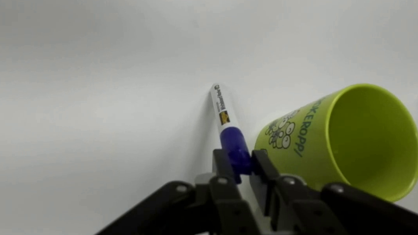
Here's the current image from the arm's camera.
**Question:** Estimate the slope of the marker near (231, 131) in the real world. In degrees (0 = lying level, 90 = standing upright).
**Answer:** 45 deg

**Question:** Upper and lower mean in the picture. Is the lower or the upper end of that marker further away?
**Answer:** upper

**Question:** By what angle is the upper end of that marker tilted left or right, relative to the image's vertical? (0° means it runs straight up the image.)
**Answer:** left by 17 deg

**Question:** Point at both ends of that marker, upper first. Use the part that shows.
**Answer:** (216, 83) and (246, 181)

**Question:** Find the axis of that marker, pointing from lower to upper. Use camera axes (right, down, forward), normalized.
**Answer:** (-0.09, -0.48, 0.87)

